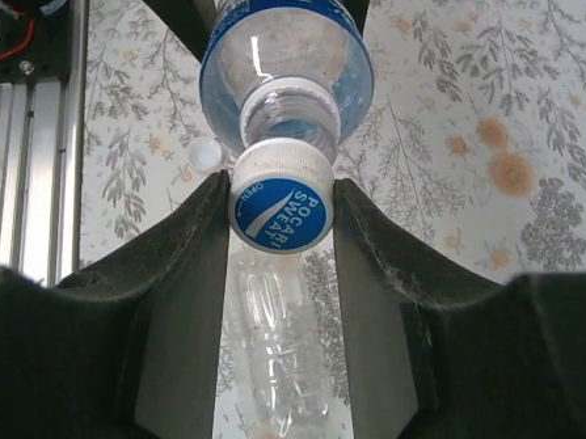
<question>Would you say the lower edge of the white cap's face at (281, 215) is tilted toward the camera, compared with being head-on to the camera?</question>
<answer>No.</answer>
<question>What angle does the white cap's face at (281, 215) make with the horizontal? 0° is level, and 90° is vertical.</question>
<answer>53 deg.</answer>
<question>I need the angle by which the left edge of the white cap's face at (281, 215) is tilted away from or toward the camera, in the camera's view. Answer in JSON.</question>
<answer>{"direction": "away", "degrees": 3}</answer>
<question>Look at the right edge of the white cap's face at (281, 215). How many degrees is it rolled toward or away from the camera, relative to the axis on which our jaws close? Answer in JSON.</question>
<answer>{"direction": "toward", "degrees": 1}</answer>
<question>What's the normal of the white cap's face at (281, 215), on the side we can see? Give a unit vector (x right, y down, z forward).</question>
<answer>[-0.02, 0.61, -0.79]</answer>
